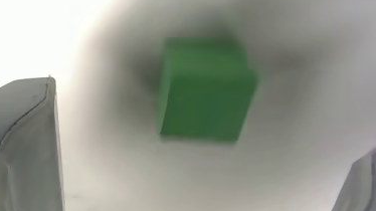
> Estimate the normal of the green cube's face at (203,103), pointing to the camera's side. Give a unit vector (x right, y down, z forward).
[0.11, 0.60, -0.80]
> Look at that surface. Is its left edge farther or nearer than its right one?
Nearer.
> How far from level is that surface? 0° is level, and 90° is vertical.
2 degrees.
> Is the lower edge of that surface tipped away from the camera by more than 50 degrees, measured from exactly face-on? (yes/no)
No.
